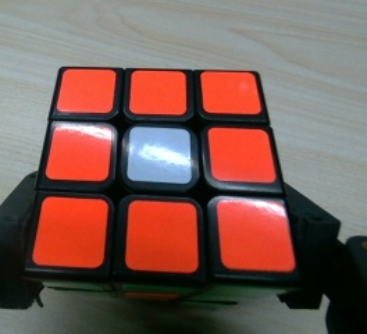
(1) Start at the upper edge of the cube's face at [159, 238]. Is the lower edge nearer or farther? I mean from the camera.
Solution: nearer
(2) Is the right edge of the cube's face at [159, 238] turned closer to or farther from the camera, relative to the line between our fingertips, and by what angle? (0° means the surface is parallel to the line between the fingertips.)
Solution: 2° closer to the camera
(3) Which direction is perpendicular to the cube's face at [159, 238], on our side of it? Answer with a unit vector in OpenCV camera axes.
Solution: (0.15, -0.48, -0.86)
